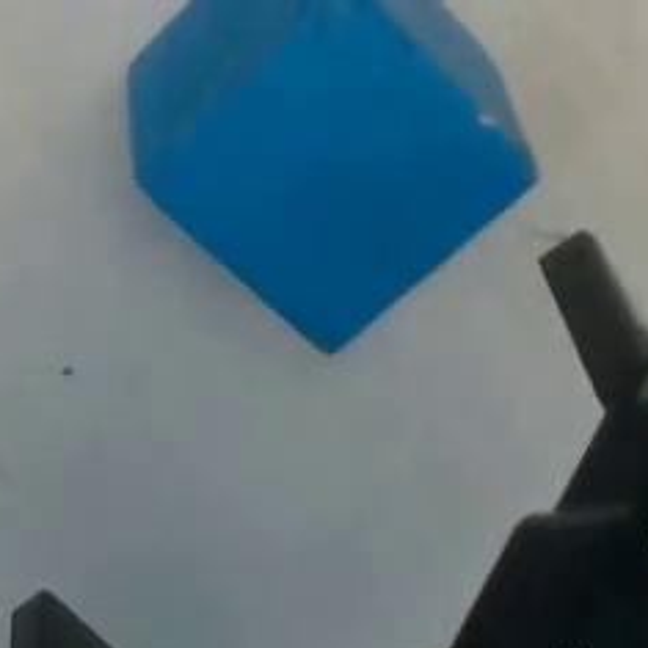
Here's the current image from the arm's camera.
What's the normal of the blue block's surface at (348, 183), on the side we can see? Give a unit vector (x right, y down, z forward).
(0.08, 0.51, -0.86)

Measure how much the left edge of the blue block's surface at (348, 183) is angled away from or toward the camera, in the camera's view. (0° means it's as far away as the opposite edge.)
6 degrees toward the camera

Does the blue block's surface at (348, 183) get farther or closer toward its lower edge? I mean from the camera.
Farther

